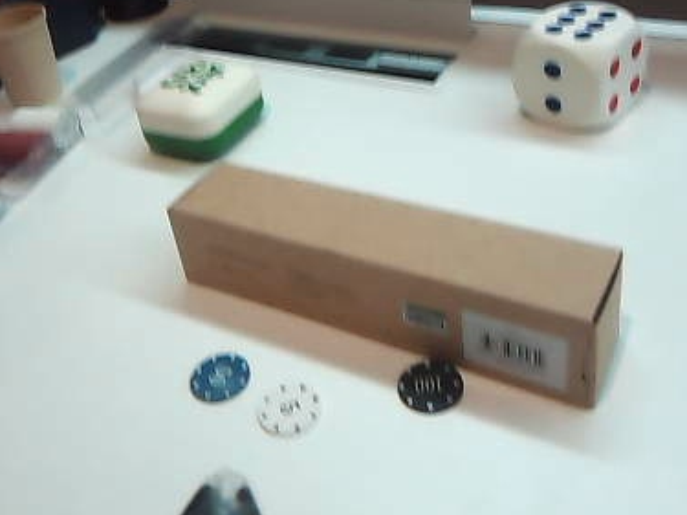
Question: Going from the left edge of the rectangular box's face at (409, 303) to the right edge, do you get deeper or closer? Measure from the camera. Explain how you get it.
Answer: Normal (right, down, forward): x=-0.49, y=0.58, z=-0.66
Result: Closer.

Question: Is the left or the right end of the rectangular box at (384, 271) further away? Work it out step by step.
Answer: Ends: right (616, 338); left (169, 209)
Axis, left to right (right, down, forward): x=0.86, y=0.24, z=-0.45
Result: Left.

